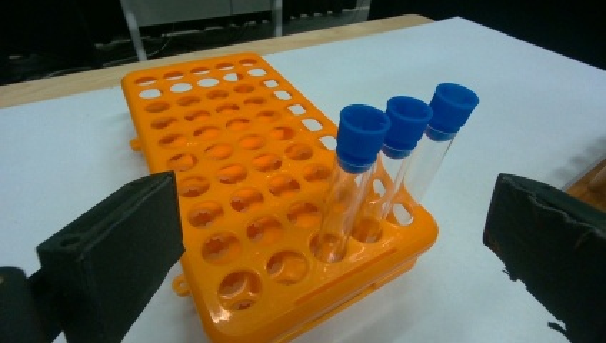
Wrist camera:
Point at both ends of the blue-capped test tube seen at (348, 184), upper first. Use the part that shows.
(367, 106) and (328, 262)
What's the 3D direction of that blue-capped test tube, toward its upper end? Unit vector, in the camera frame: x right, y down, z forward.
x=0.06, y=-0.68, z=-0.73
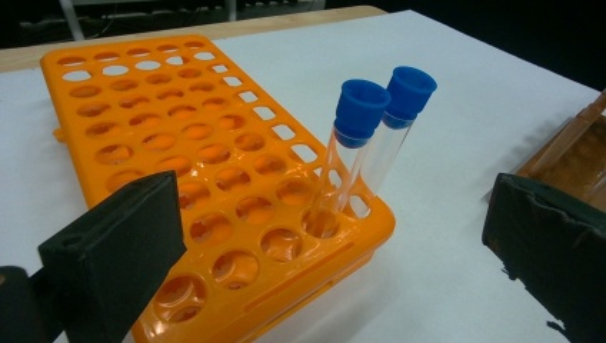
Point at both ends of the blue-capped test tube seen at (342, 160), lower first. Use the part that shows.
(315, 236) and (370, 82)
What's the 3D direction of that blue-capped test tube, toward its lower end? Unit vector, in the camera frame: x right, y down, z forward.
x=-0.13, y=0.62, z=0.77
